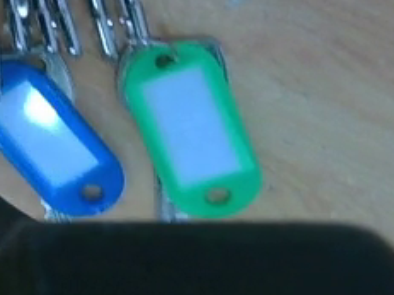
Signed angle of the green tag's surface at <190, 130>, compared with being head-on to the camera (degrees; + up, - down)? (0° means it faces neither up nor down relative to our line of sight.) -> -29
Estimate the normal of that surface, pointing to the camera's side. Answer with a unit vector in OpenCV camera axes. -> [0.15, 0.50, -0.85]
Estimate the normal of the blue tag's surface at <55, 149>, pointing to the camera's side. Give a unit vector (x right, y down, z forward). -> [0.20, 0.50, -0.84]
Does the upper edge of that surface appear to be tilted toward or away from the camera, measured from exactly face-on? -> Toward.
